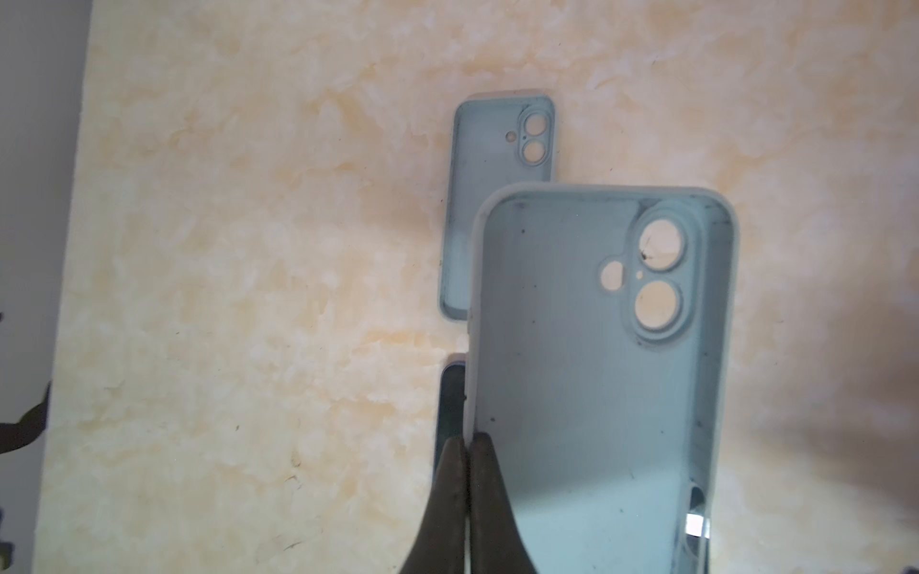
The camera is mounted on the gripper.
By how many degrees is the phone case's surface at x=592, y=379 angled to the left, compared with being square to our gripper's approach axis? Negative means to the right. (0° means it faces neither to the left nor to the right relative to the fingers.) -2
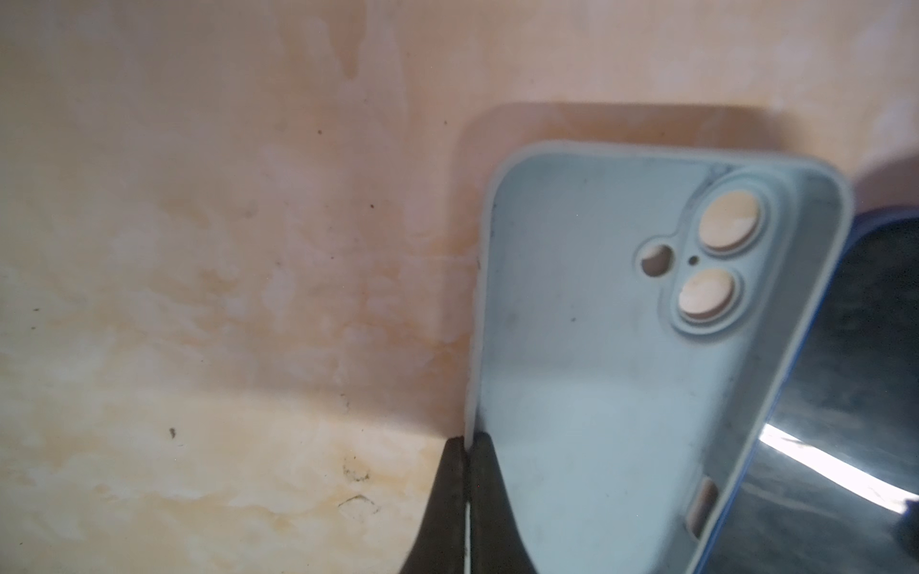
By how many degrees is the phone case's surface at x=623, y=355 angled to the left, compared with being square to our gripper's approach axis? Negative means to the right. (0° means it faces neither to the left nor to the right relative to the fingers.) 2
